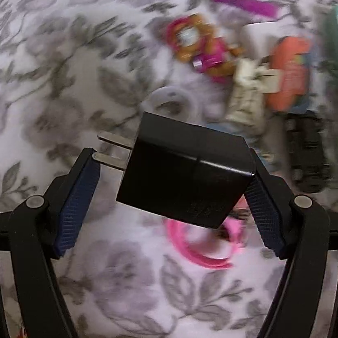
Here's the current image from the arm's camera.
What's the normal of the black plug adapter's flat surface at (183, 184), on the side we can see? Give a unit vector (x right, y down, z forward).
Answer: (-0.10, 0.49, -0.87)
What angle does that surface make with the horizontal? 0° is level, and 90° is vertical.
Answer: 39°
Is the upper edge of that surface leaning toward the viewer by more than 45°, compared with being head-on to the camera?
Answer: No
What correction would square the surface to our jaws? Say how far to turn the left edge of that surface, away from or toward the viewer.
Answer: Turn it 7° toward the viewer
